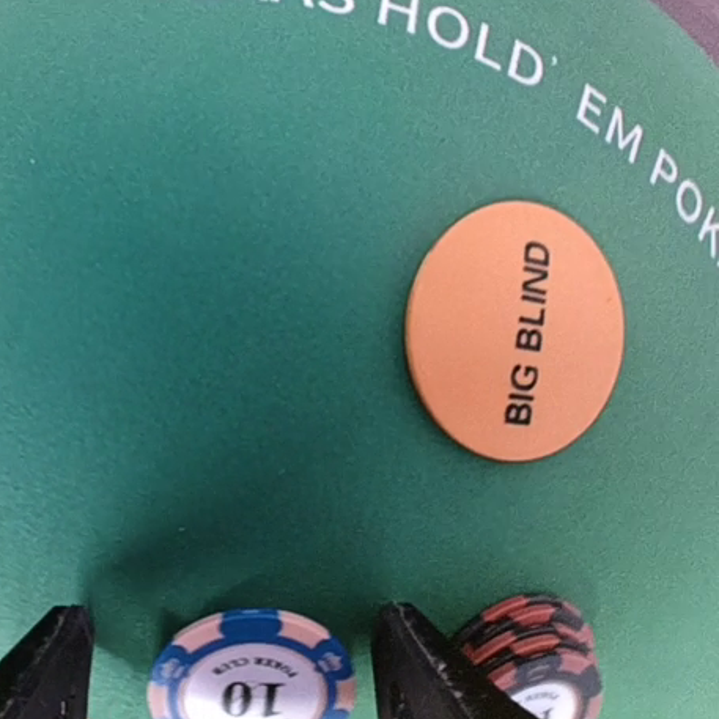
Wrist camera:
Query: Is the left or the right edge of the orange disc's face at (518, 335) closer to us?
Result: Left.
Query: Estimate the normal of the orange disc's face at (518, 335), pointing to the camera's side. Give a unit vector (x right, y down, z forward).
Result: x=0.24, y=0.03, z=-0.97
